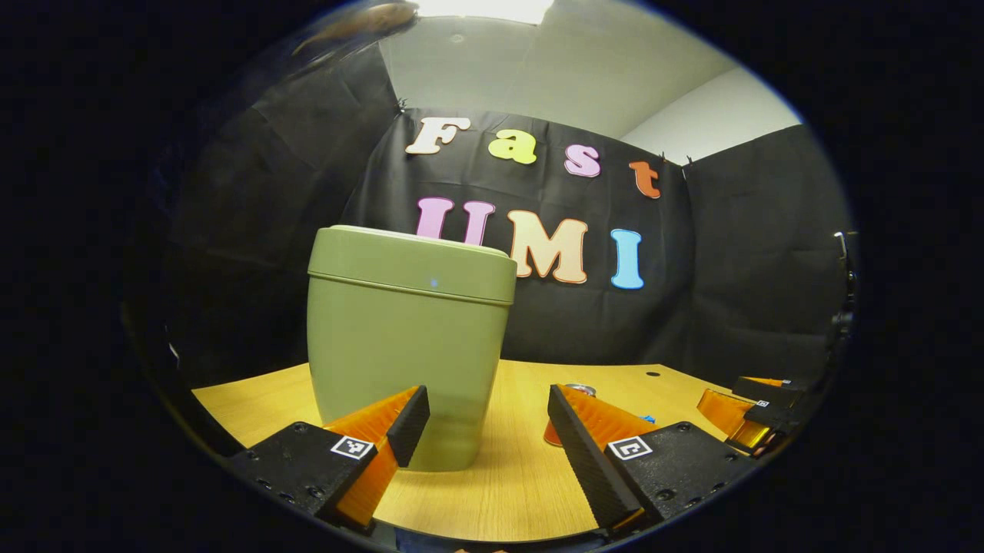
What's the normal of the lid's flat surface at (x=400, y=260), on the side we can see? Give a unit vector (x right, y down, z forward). (0.27, -0.04, -0.96)
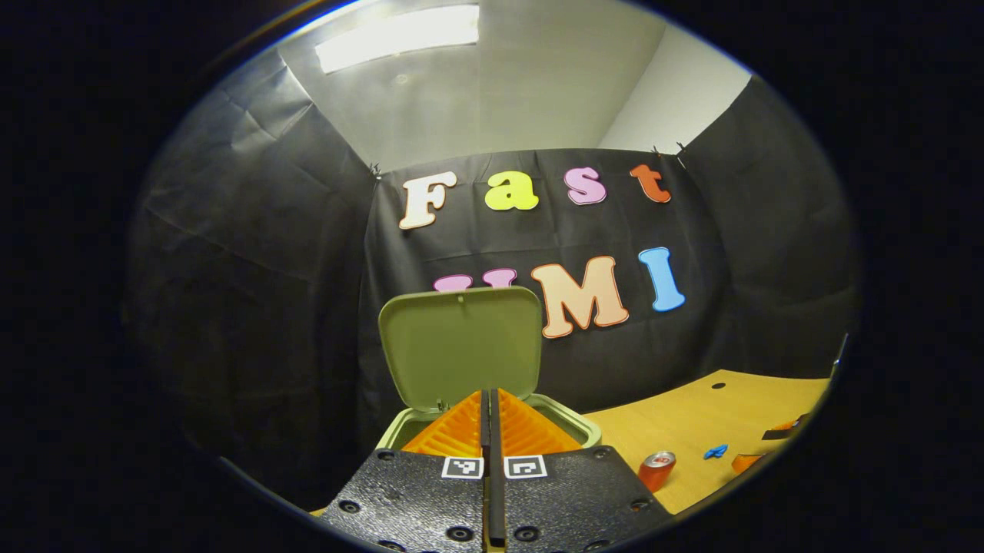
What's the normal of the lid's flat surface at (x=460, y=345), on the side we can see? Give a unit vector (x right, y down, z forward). (0.11, -0.06, -0.99)
